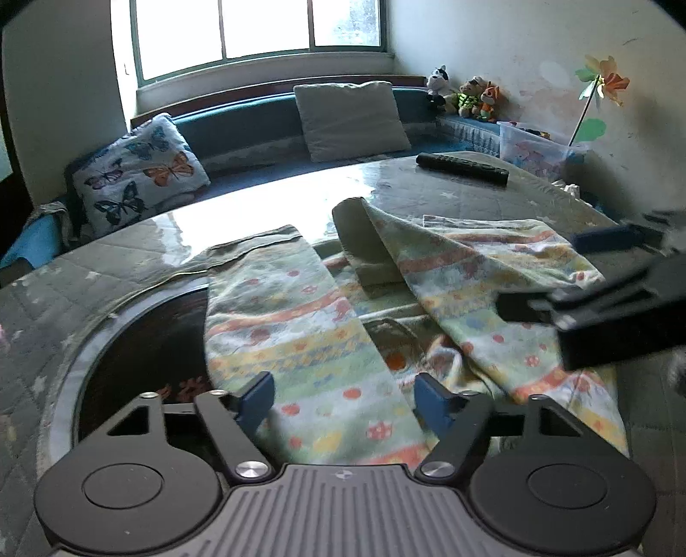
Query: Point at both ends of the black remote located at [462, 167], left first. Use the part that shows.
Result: [416, 158] and [508, 178]
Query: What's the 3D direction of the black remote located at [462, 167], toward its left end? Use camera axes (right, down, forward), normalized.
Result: (-0.87, -0.27, 0.41)
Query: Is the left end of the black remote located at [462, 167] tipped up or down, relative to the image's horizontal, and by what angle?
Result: 12° up
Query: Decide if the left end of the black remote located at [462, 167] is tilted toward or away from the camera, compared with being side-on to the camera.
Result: away
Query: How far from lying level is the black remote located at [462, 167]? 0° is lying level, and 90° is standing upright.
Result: 0°
